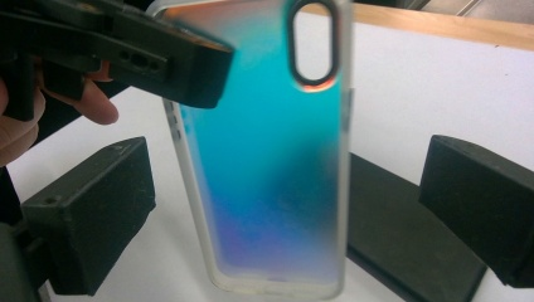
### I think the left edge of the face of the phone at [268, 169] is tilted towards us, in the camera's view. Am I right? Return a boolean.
false

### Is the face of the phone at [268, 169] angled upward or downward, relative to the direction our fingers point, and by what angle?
9 degrees down

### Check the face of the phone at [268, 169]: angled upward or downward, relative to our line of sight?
down

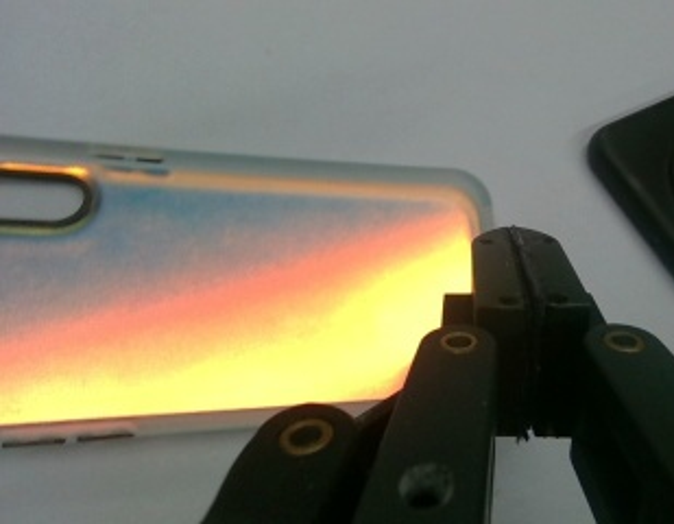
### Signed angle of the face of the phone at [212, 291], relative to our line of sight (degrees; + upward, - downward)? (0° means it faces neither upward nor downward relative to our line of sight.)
20

